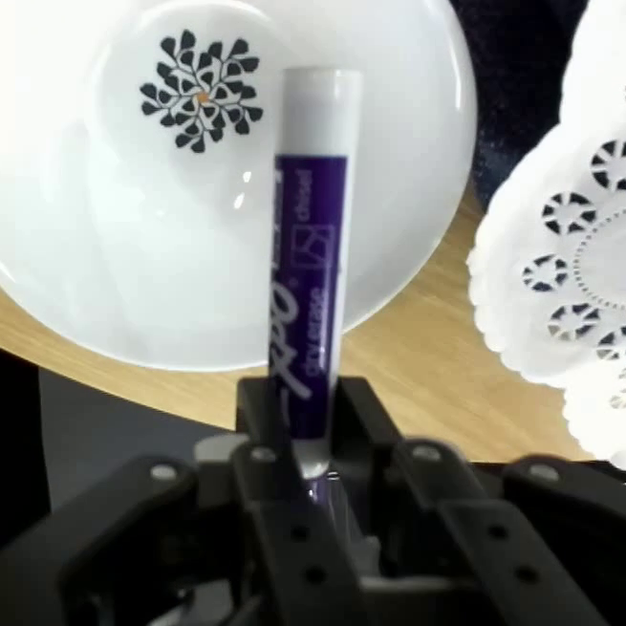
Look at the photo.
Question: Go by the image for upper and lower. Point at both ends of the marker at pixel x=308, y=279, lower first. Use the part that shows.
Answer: x=300, y=477 and x=318, y=68

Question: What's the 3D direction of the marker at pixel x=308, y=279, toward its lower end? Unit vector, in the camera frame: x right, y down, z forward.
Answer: (-0.04, 0.95, 0.31)

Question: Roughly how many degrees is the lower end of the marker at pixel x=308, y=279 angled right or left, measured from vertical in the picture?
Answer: Left by 3°

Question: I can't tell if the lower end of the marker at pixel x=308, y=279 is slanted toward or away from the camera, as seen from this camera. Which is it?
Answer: Away

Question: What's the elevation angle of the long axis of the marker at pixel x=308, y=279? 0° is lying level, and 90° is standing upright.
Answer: 22°

